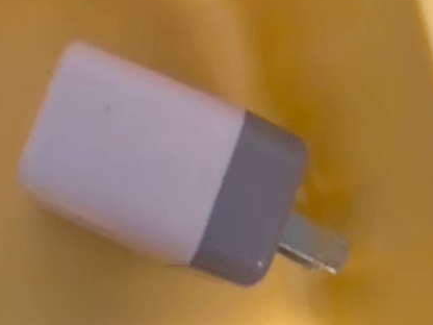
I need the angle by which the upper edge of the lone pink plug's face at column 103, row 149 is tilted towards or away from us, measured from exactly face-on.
2° away from us.
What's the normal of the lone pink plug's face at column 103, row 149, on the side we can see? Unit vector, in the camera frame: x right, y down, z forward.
[0.10, -0.01, -1.00]
